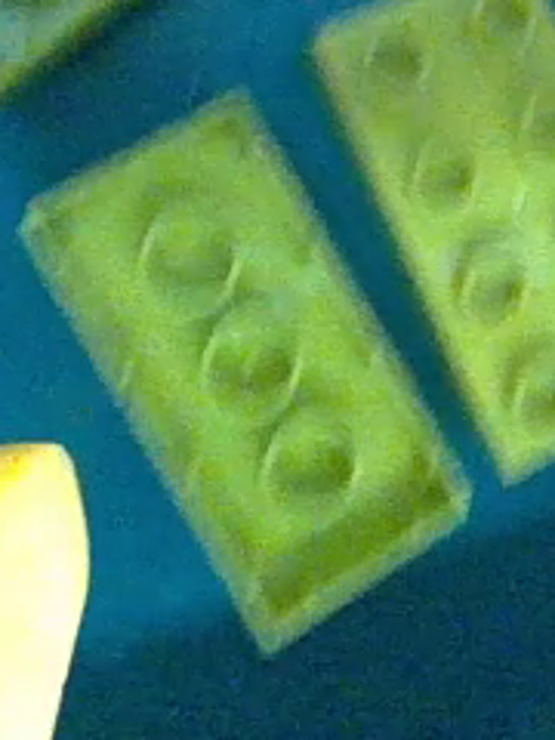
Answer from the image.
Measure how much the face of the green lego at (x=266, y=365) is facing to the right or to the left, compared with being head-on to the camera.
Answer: 6 deg right
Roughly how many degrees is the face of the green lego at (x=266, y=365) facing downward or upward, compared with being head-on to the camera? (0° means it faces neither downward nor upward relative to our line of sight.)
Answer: 9 deg down
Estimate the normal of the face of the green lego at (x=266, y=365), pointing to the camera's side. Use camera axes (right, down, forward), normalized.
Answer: (0.12, 0.16, -0.98)
